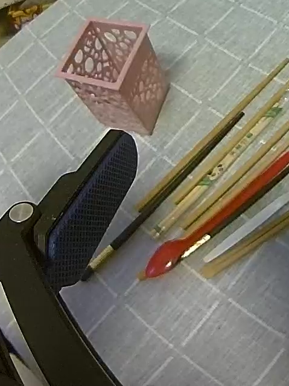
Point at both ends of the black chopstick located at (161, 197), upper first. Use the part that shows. (242, 111) and (80, 279)
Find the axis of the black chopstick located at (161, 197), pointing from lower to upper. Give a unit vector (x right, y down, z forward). [0.70, -0.72, -0.01]
